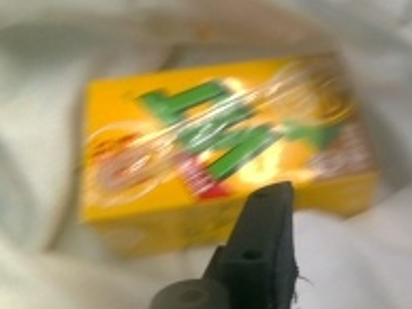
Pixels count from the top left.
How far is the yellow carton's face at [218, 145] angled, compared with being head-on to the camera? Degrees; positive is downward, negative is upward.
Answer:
-33
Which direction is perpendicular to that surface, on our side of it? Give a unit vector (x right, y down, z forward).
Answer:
[-0.19, -0.52, -0.83]
